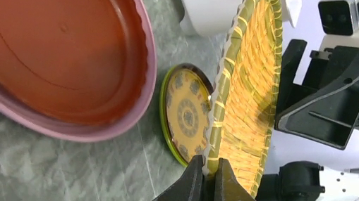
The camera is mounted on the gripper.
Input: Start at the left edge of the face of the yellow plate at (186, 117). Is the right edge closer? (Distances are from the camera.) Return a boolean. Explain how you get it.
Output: Normal (right, down, forward): [0.82, -0.17, -0.54]
Result: false
